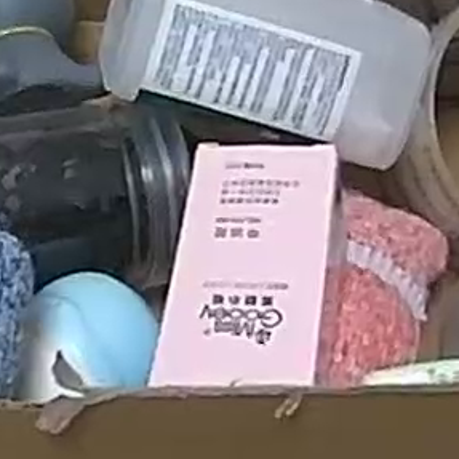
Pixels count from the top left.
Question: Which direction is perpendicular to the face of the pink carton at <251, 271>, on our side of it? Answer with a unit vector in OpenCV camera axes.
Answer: [-0.12, -0.60, -0.79]

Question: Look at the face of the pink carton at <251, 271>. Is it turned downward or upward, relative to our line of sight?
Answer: up

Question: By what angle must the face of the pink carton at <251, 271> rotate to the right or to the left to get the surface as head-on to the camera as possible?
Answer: turn it right by 8 deg

